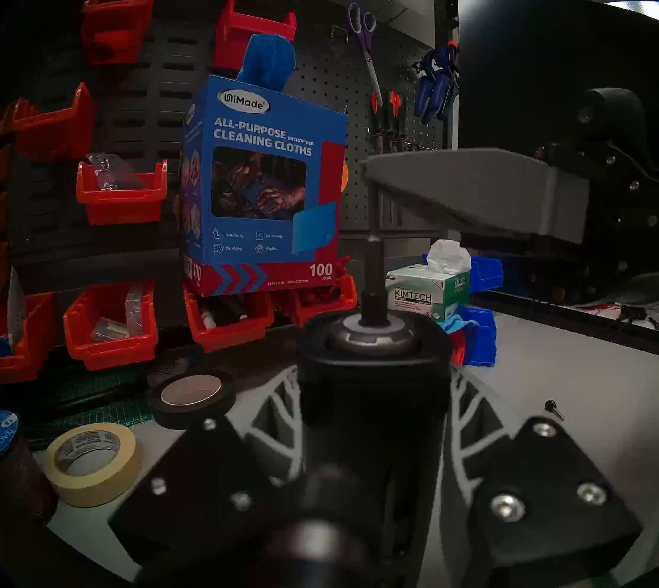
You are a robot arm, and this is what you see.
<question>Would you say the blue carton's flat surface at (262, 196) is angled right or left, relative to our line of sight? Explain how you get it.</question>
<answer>Normal (right, down, forward): [0.55, 0.25, -0.80]
Result: Right</answer>
